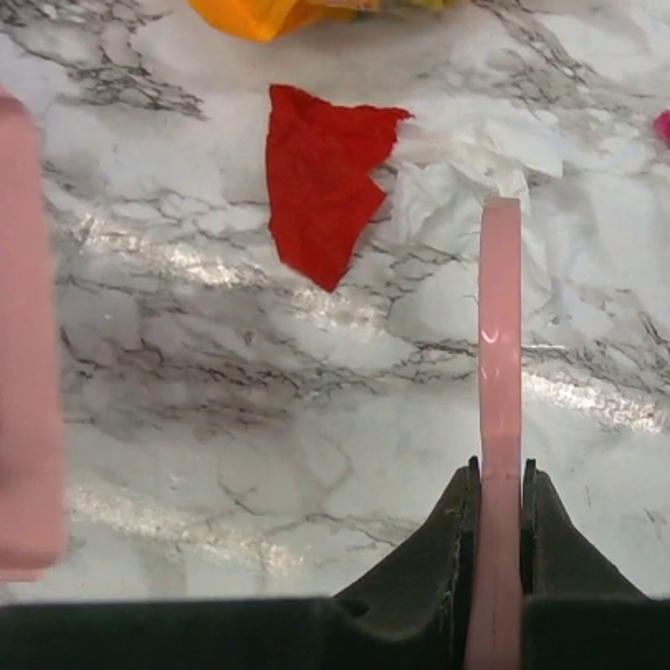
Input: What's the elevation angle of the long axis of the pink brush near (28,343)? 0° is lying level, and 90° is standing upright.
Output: 7°
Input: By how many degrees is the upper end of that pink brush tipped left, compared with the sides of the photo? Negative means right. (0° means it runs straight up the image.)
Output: 1
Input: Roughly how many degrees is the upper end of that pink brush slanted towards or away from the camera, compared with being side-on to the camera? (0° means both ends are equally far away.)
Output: 5° towards
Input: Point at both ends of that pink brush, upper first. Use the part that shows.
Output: (22,95) and (33,578)
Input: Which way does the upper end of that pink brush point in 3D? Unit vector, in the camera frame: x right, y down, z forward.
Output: [0.05, -1.00, -0.05]
